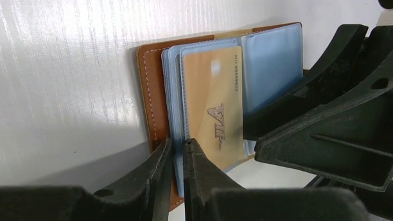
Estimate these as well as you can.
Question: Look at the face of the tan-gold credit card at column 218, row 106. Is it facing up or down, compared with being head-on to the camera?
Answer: down

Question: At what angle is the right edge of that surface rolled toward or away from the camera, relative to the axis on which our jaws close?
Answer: away by 40 degrees

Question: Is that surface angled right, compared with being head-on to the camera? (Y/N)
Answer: Y

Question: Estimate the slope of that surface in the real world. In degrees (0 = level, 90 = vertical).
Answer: 3 degrees

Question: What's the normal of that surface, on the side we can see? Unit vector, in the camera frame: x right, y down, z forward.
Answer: x=0.66, y=0.17, z=-0.73

